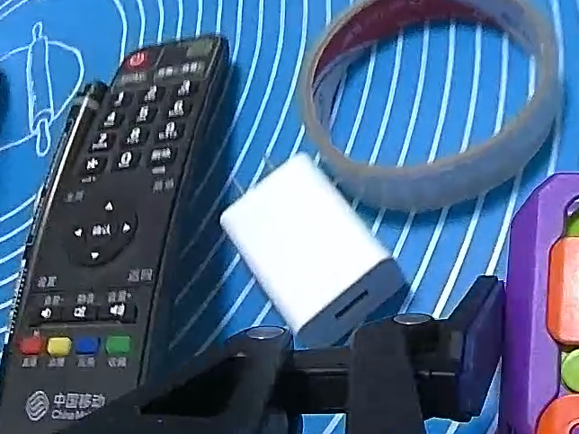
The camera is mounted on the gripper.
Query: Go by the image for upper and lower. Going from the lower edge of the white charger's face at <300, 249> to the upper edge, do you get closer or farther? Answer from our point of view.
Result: farther
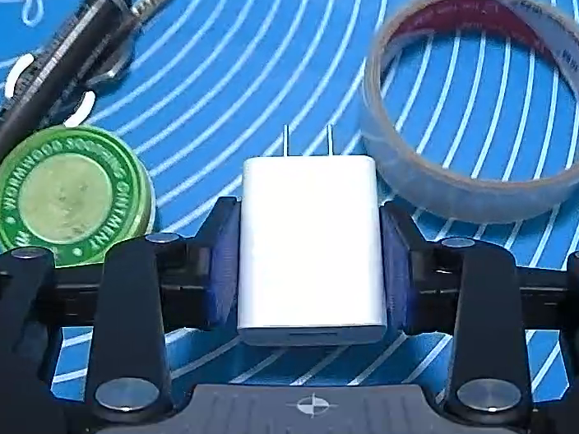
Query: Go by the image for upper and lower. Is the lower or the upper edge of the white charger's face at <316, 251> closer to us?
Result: lower
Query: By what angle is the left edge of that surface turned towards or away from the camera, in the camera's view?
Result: 0 degrees
